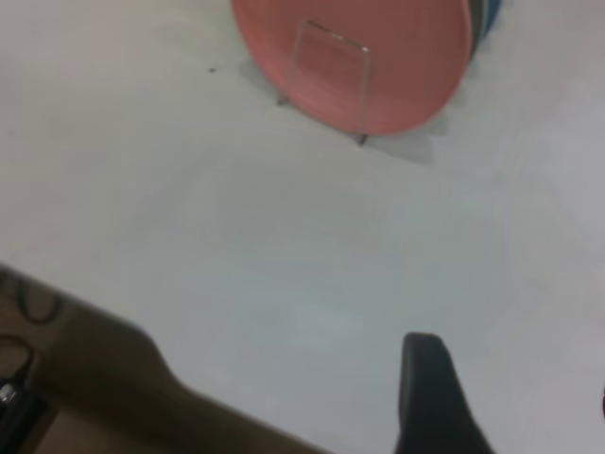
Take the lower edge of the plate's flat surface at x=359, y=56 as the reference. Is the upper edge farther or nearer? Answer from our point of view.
nearer
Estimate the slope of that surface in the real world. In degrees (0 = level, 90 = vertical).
88°
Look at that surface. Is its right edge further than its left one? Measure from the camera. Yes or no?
no
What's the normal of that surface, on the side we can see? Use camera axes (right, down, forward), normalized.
[-0.48, 0.74, -0.47]
